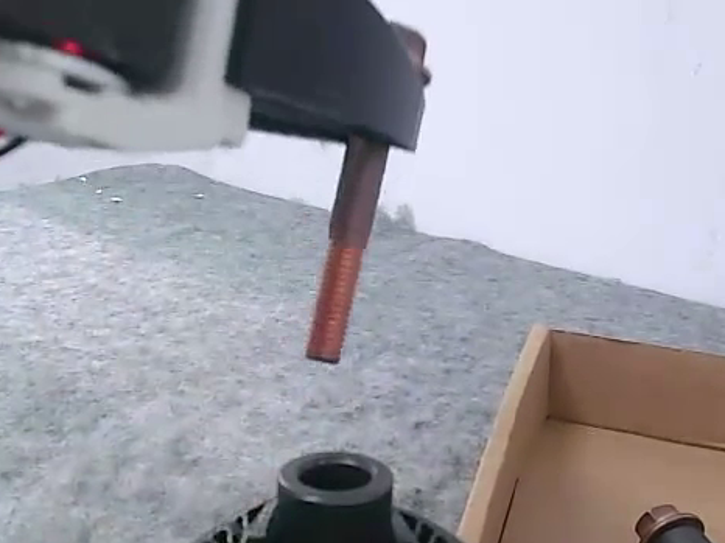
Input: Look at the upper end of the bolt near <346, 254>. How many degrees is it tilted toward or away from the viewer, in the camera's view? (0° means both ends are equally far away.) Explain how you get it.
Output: Ends: upper <370, 141>; lower <322, 361>
Axis, lower to upper (right, down, forward): x=0.22, y=-0.97, z=-0.08
Result: 4 deg toward the viewer
